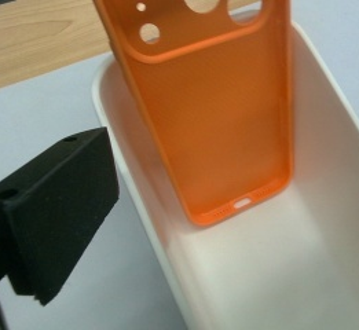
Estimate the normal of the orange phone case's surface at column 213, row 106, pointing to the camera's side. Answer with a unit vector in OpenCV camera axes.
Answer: x=0.25, y=0.60, z=-0.76
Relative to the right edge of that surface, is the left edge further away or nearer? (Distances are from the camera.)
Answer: nearer
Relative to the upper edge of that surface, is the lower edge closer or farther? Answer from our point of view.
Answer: farther
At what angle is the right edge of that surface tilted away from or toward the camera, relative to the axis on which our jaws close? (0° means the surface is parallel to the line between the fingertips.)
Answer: away by 24°
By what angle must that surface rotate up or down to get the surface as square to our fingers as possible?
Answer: turn it up by 23°
